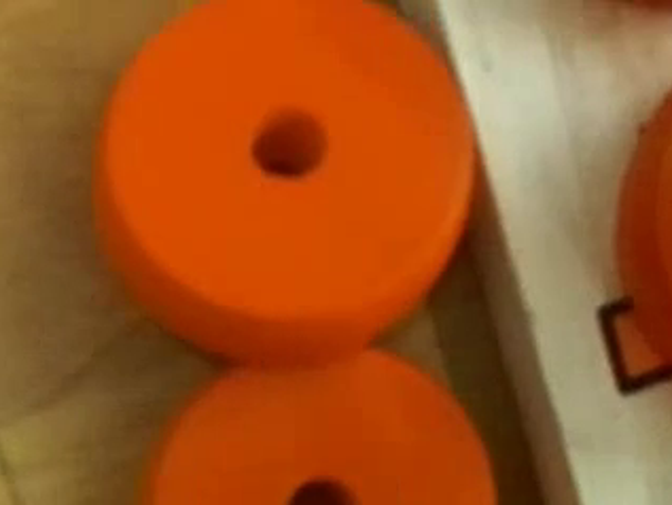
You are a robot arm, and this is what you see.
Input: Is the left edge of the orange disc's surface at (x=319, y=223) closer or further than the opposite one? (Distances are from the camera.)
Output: Closer.
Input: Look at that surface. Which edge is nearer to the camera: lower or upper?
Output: Lower.
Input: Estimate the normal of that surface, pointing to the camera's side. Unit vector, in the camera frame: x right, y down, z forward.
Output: [0.17, -0.38, -0.91]
